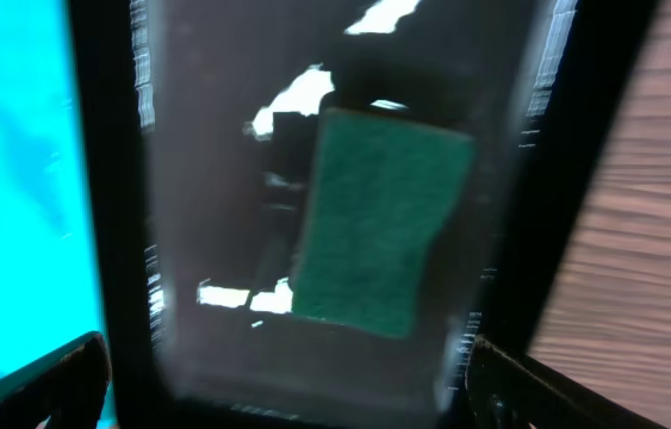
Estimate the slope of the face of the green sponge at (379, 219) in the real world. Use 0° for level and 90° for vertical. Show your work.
Normal (right, down, forward): [-0.01, 0.37, -0.93]
Up: [-0.02, 0.36, -0.93]
Result: 1°

